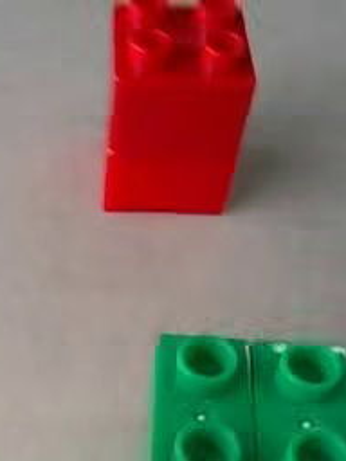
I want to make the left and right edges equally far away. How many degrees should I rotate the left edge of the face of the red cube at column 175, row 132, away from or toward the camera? turn it away from the camera by 5°
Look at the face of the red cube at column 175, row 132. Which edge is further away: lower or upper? lower
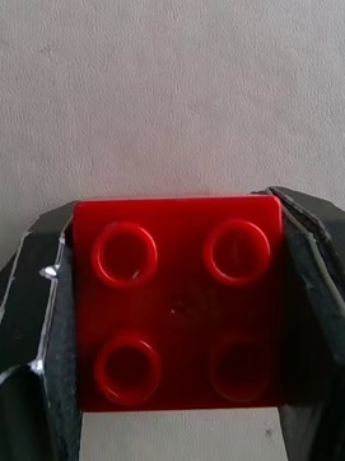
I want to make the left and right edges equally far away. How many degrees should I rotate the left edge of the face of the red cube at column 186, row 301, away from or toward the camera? turn it away from the camera by 4°
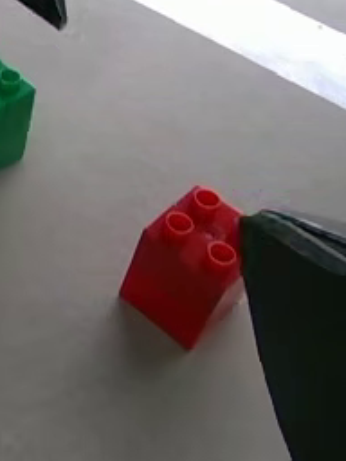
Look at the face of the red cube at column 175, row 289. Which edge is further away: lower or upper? lower
